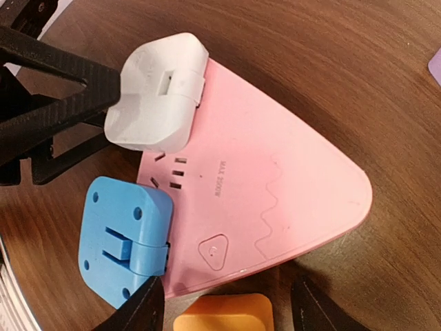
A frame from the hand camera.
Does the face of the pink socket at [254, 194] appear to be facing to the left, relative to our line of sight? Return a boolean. True
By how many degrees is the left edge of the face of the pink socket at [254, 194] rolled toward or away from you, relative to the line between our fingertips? 25° away from me
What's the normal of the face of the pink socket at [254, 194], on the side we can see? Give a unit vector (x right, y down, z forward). [-0.45, -0.22, -0.87]
